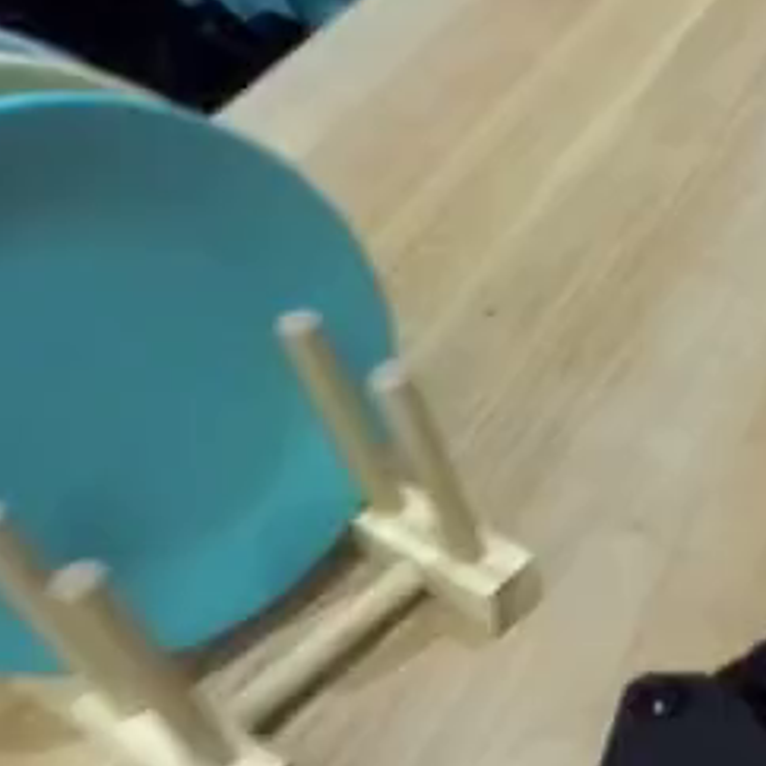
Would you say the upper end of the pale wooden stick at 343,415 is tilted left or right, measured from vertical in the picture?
left
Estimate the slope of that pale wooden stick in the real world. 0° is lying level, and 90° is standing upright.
86°
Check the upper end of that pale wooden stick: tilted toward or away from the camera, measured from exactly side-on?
toward
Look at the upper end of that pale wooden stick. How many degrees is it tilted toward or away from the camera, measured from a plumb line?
away by 2°
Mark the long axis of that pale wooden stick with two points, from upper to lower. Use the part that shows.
291,313 and 393,512
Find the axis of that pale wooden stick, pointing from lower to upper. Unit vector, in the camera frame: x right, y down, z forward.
[-0.30, -0.74, -0.60]
